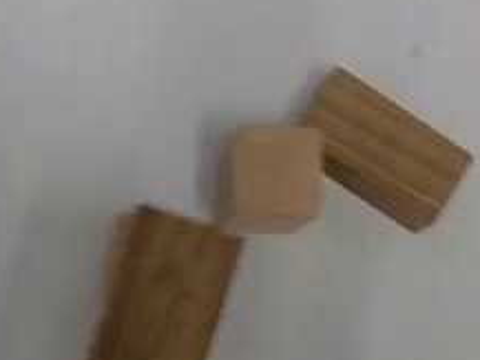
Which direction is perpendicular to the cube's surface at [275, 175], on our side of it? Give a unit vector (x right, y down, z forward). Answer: [0.22, -0.27, -0.94]
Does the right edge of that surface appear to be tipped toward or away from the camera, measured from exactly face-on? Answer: Away
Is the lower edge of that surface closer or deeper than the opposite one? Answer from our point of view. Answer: Closer
